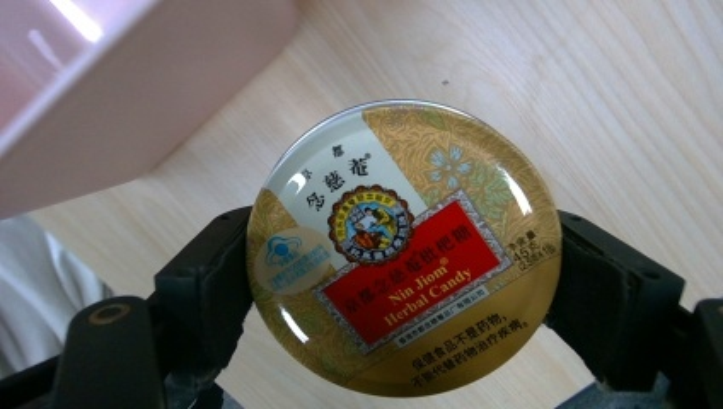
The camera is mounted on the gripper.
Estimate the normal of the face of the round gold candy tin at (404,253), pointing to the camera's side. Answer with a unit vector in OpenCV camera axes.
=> (-0.04, 0.20, -0.98)
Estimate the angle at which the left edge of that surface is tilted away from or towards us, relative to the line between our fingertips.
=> 3° away
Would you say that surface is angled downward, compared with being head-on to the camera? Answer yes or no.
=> Yes
